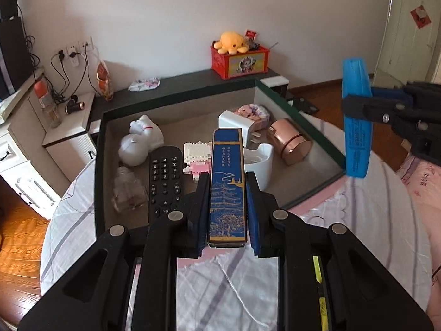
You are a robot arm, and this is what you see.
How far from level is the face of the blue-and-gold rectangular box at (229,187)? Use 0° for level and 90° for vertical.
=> 4°
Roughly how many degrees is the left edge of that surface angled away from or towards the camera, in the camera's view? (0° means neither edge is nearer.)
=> 0°
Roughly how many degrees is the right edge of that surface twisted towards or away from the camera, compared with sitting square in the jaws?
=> Towards by 2°
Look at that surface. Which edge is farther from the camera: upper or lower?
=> Upper
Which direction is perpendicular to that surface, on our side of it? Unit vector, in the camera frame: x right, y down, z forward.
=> x=-0.05, y=-0.55, z=-0.84
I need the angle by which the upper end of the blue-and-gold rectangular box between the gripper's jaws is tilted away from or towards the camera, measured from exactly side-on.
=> Away by 29°
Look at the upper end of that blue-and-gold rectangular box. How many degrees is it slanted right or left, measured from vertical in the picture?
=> 0°
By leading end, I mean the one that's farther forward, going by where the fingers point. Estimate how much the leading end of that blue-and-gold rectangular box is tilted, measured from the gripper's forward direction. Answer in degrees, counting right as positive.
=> 1
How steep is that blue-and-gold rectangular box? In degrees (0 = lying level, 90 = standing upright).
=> 4°
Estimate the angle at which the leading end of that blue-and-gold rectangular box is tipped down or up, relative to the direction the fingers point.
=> Up by 30°
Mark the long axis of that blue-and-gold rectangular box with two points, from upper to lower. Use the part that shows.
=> (227,128) and (227,247)
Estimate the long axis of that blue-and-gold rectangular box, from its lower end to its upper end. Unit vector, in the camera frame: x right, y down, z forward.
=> x=0.02, y=-0.84, z=0.55
